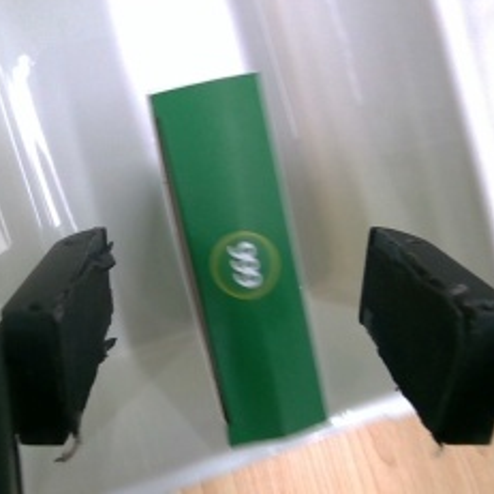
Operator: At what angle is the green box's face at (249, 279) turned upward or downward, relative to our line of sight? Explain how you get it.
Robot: Normal (right, down, forward): x=0.15, y=0.05, z=-0.99
Result: down by 7°
